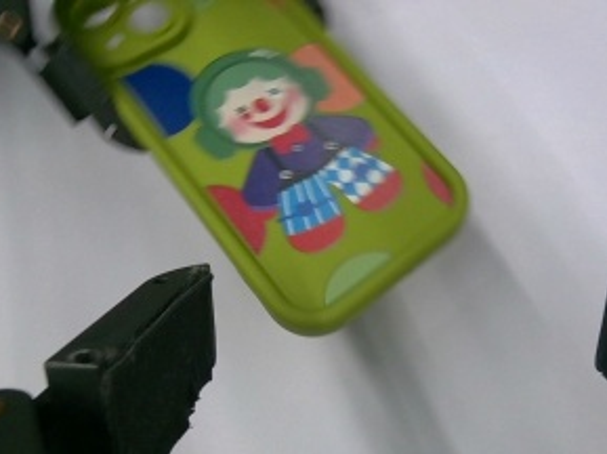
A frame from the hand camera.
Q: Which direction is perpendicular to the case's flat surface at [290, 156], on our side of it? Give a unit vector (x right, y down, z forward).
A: x=-0.08, y=-0.38, z=-0.92
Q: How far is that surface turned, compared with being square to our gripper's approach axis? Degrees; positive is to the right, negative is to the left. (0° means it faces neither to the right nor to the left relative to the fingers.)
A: 2
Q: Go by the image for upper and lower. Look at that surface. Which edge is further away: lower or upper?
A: Upper.
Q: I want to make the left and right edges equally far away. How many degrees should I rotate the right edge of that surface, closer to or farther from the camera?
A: Turn it farther from the camera by 7 degrees.
